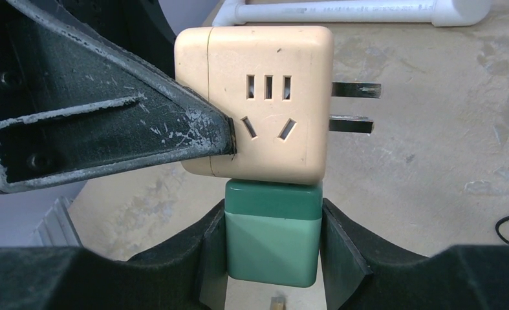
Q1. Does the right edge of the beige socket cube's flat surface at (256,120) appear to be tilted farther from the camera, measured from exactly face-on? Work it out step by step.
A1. Normal (right, down, forward): (-0.21, 0.16, -0.96)
Result: No

